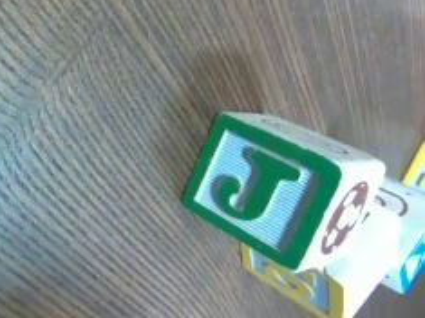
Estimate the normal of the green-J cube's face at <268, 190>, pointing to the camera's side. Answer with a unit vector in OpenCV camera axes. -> [-0.41, 0.04, -0.91]
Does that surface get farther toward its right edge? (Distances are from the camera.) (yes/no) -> no
